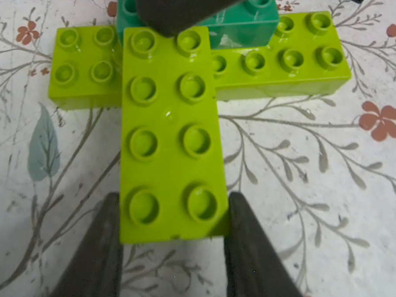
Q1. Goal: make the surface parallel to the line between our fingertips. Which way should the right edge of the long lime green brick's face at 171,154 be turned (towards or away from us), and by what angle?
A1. turn it 2 degrees towards us

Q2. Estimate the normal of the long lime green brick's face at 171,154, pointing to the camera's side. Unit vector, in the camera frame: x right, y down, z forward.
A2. (0.09, -0.15, -0.98)

